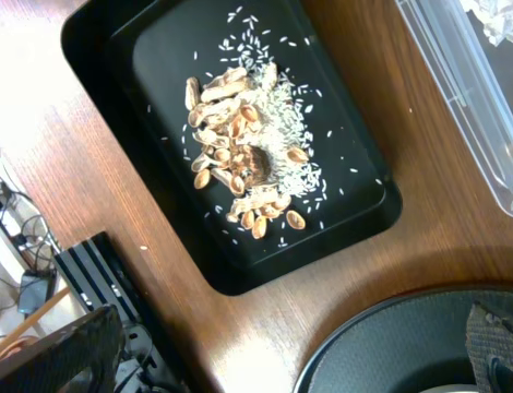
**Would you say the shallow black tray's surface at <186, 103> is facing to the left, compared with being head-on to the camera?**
yes

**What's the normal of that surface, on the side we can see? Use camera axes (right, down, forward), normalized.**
[-0.27, 0.27, -0.92]

